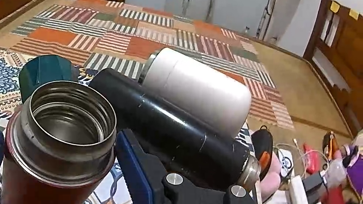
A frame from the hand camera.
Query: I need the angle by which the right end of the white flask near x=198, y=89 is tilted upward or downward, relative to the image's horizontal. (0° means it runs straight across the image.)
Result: down by 30°
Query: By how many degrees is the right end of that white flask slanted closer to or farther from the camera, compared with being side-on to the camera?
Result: closer by 7°
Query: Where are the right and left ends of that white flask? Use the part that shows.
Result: x=246, y=118 and x=147, y=61
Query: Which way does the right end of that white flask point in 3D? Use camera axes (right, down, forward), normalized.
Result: x=0.86, y=0.49, z=-0.15
